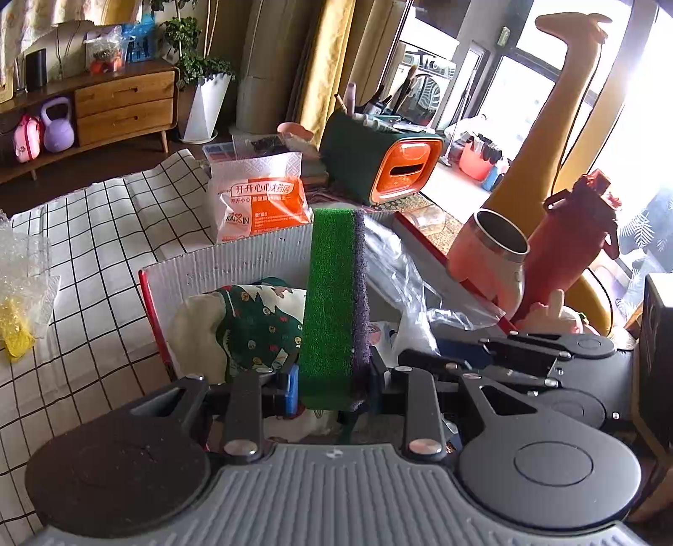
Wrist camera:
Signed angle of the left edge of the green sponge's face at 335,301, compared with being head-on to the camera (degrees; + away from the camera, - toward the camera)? 2
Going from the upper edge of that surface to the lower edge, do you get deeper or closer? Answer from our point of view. Closer.
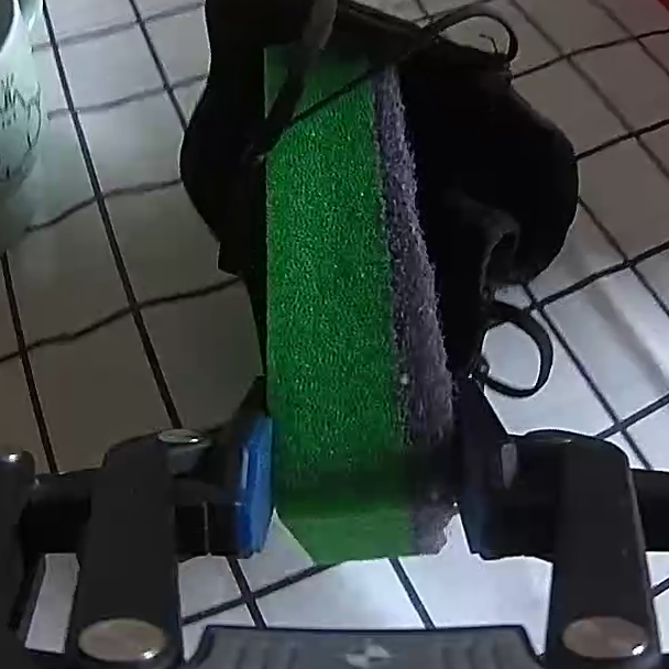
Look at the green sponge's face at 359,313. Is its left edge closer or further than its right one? Further.
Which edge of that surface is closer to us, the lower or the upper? The lower edge.
